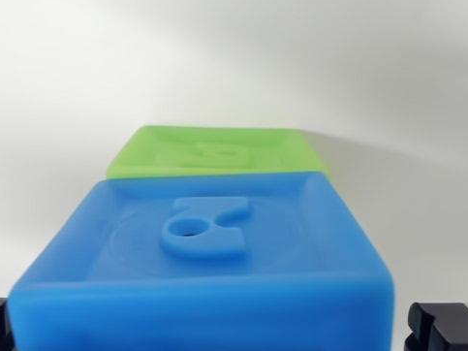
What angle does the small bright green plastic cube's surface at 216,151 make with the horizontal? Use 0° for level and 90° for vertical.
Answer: 88 degrees
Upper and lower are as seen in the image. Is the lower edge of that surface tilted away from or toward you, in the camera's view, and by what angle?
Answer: Toward by 75 degrees
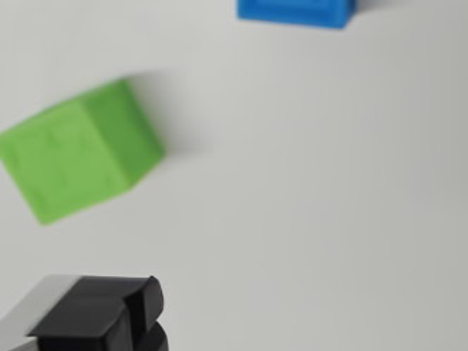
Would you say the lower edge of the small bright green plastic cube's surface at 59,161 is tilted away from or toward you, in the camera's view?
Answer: Away
